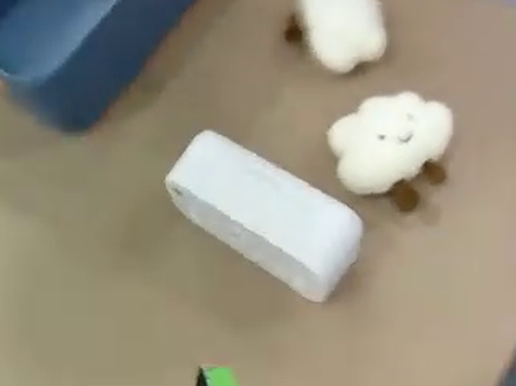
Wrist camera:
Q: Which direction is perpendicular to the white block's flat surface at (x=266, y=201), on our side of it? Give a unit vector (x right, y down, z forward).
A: [-0.11, -0.41, -0.90]
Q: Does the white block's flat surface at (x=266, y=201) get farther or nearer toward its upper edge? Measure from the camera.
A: Farther
